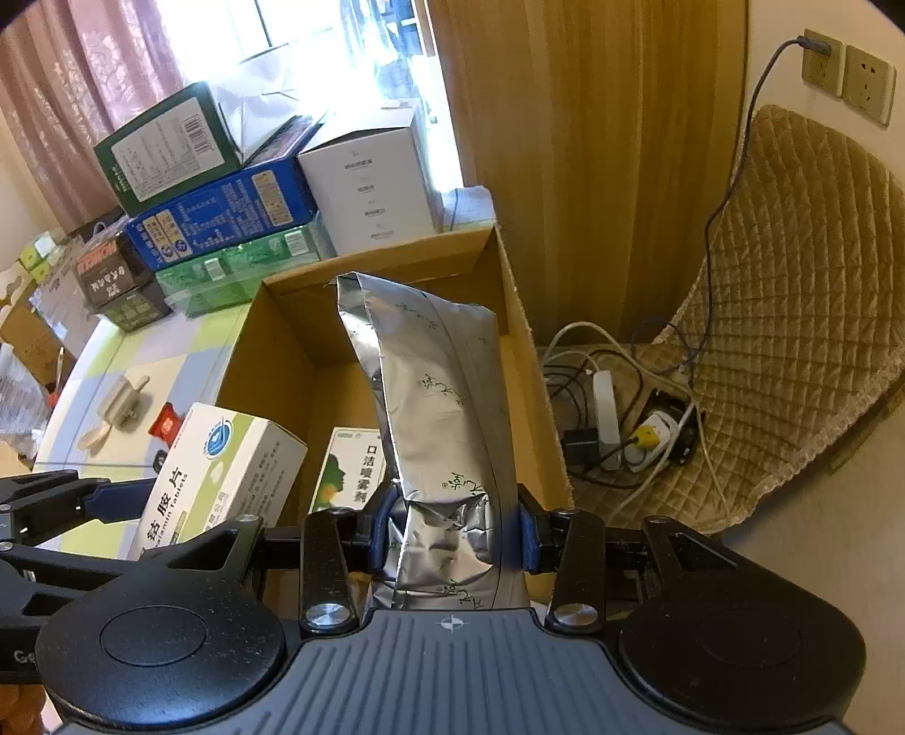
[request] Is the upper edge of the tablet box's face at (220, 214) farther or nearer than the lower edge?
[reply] nearer
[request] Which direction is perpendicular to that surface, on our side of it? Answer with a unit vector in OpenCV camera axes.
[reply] [-0.01, 0.76, -0.65]
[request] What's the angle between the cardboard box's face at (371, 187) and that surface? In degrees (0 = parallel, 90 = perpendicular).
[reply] 3°
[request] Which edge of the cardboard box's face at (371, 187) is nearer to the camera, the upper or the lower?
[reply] the upper edge
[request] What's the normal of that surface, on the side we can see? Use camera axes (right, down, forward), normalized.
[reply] [0.04, 0.76, -0.65]
